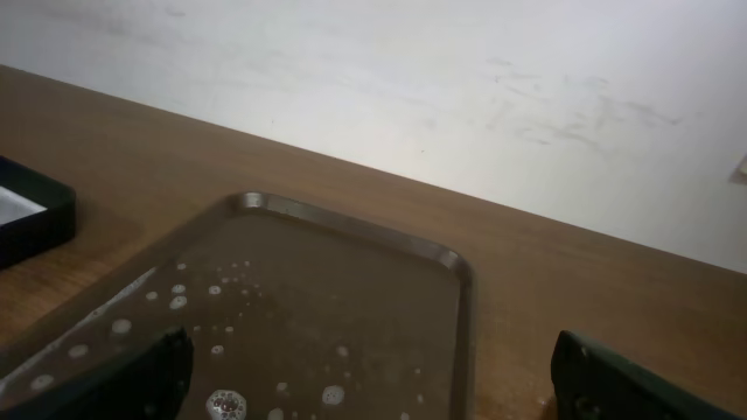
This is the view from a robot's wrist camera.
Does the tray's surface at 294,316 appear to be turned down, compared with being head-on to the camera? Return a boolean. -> false
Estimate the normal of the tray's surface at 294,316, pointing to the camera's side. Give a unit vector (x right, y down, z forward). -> [0.19, -0.86, -0.47]
